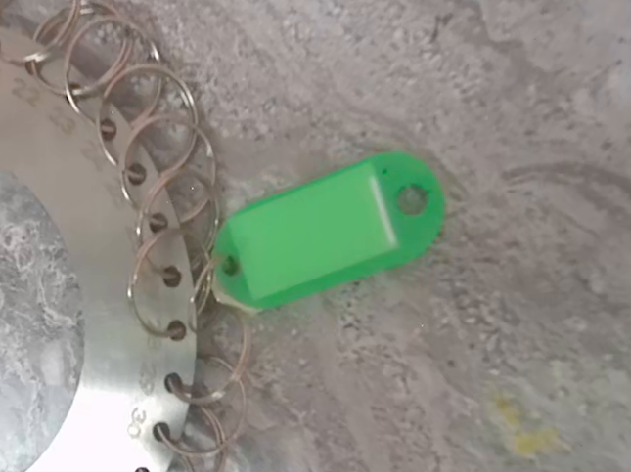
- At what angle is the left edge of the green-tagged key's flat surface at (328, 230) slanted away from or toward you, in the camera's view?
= toward by 3 degrees
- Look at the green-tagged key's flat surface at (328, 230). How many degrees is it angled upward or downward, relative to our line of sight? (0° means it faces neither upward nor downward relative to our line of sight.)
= up by 5 degrees
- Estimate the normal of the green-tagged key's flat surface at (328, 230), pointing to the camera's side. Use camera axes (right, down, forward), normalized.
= x=0.04, y=-0.08, z=-1.00
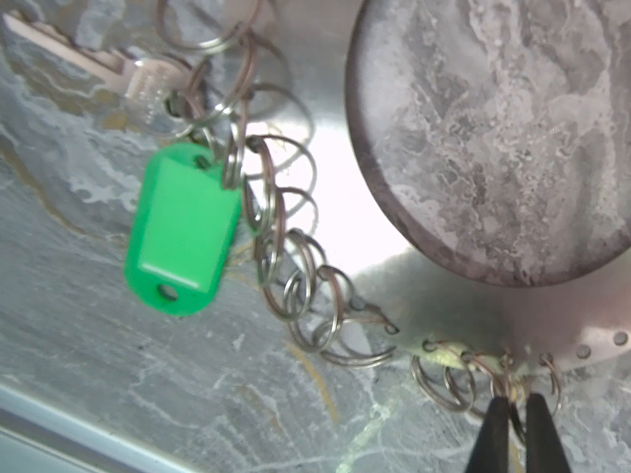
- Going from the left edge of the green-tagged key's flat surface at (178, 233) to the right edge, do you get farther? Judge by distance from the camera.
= no
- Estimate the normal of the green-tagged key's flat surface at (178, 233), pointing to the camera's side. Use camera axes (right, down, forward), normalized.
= x=-0.38, y=0.37, z=-0.85
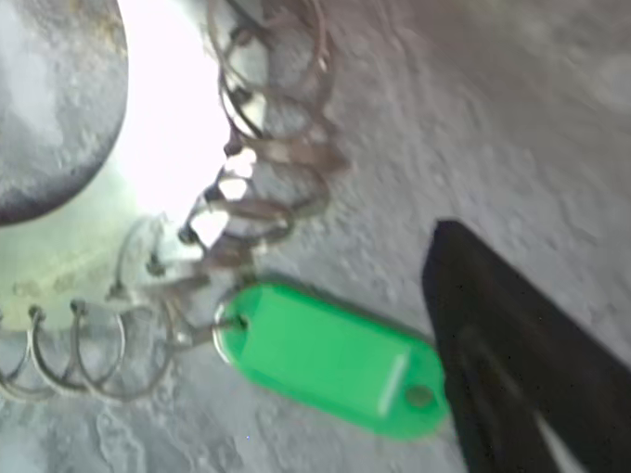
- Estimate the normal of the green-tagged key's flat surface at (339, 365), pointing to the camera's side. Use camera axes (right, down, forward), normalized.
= x=0.10, y=0.56, z=-0.82
